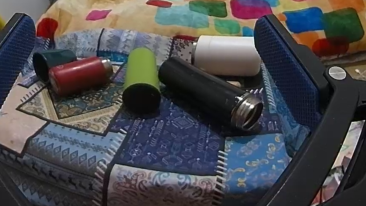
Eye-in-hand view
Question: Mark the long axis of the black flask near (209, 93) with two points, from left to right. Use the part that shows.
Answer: (160, 65) and (259, 119)

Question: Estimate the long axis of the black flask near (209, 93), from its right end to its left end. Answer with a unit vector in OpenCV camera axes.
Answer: (-0.64, -0.47, 0.60)

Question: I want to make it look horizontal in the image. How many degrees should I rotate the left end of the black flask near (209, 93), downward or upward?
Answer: turn it downward by 29°

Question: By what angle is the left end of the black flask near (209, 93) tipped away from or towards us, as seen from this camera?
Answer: away from us by 35°

